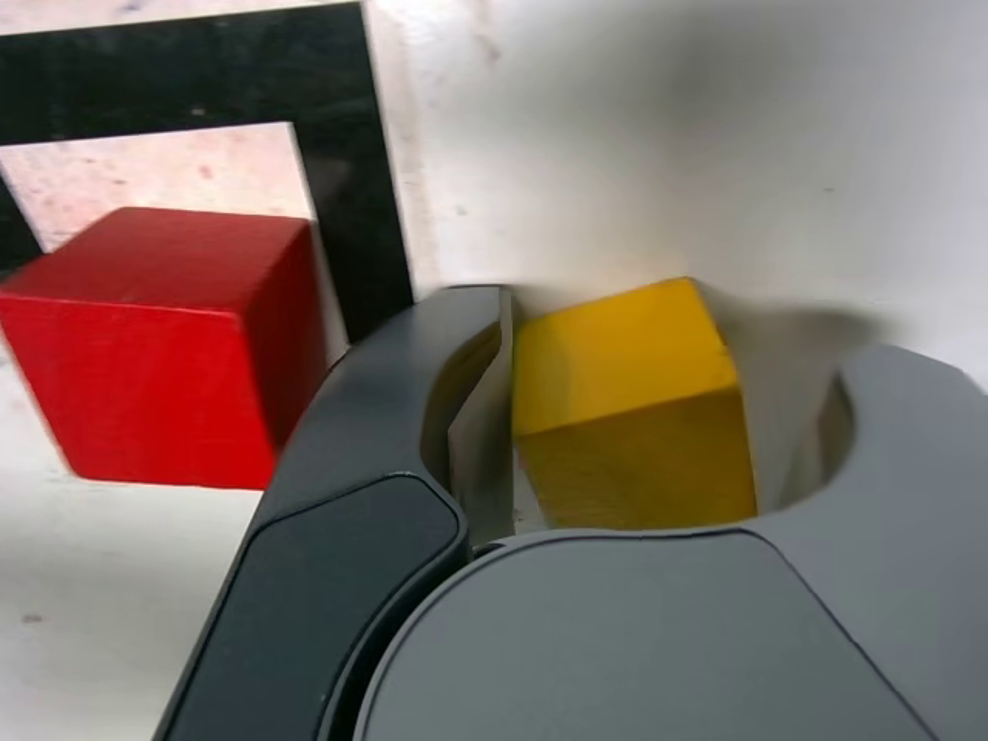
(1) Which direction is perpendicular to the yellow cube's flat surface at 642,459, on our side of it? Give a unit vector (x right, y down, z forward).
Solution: [-0.04, 0.48, -0.88]
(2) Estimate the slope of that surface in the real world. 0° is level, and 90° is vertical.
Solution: 6 degrees
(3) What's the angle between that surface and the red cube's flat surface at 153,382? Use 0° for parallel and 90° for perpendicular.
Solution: 5 degrees
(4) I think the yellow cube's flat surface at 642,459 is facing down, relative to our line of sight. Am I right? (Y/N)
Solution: Y
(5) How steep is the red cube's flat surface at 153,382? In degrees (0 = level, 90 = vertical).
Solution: 2 degrees
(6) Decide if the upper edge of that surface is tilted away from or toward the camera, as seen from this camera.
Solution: toward
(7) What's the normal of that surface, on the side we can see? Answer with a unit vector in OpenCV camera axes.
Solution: [-0.02, 0.55, -0.84]
